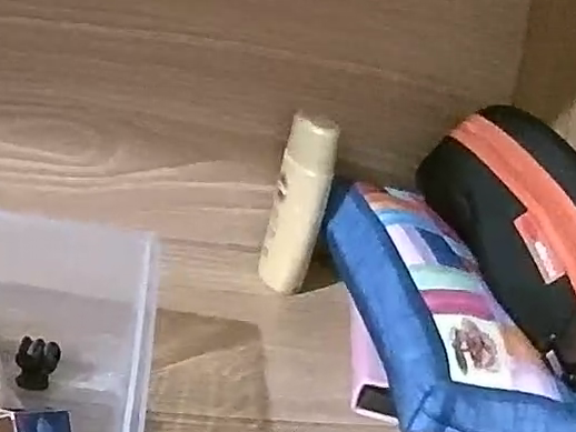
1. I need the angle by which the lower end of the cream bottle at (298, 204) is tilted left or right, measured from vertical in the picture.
left by 13°
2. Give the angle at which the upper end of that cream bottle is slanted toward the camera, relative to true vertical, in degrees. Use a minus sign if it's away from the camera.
1
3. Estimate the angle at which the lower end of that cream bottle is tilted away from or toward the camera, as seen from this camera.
away from the camera by 24°
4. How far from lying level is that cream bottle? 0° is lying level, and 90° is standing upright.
88°
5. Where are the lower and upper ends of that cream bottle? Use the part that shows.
(276, 291) and (316, 116)
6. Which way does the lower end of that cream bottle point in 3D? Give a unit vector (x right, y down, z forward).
x=-0.22, y=0.88, z=0.42
